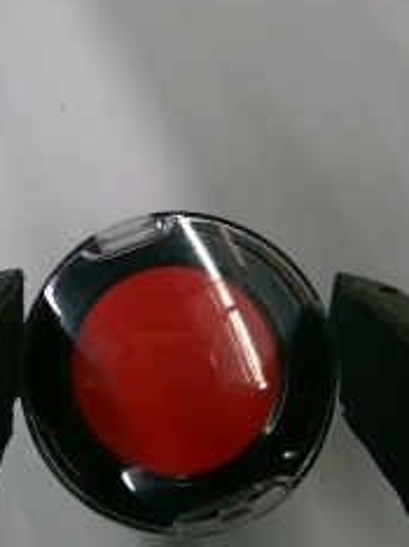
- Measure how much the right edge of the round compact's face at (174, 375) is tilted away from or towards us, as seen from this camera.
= Away by 5 degrees.
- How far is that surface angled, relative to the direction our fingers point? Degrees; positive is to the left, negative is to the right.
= 0
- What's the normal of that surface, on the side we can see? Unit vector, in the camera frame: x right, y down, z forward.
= (0.15, -0.17, -0.97)
